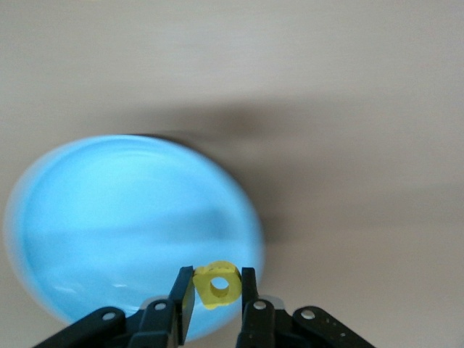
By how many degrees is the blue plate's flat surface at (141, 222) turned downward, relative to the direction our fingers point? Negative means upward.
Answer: 13
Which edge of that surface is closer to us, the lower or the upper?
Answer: upper
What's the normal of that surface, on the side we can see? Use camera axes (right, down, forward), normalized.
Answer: [0.01, 0.31, -0.95]
